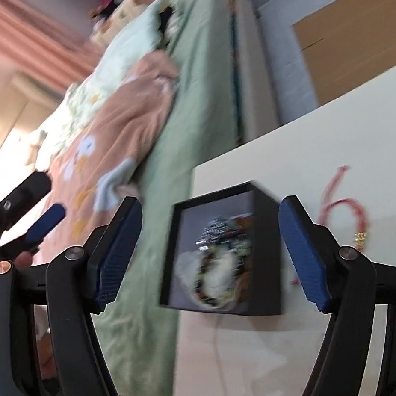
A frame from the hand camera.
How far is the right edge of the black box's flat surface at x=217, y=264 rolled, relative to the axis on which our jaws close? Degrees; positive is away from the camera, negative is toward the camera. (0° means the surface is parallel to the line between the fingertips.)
-33
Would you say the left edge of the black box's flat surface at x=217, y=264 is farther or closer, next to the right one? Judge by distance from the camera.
Farther.
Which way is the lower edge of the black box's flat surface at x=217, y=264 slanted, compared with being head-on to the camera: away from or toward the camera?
Toward.
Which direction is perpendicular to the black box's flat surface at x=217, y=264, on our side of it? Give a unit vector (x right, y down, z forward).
(-0.56, -0.45, -0.69)
